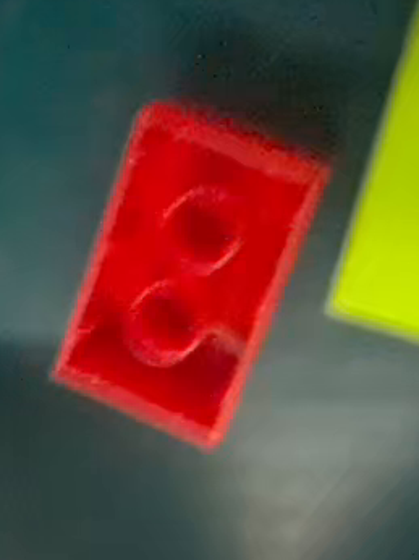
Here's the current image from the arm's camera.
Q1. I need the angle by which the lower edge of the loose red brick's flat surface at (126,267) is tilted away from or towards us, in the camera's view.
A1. away by 12 degrees

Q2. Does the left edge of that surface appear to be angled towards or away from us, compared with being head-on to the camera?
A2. away

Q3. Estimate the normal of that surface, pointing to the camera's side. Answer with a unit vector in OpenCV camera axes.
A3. x=-0.14, y=0.22, z=-0.97

